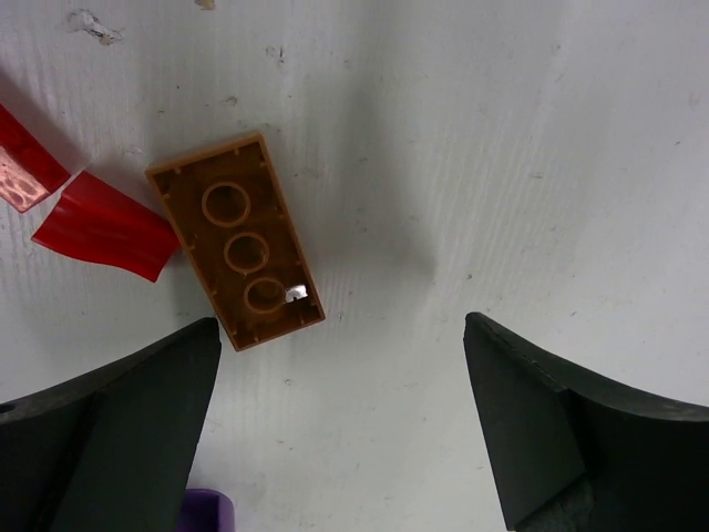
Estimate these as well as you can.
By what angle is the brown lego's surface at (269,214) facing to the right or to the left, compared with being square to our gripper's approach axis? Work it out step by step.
Normal (right, down, forward): [0.26, 0.45, -0.85]
Fingers: [0.00, -0.76, 0.65]
Result: 17° to the right.
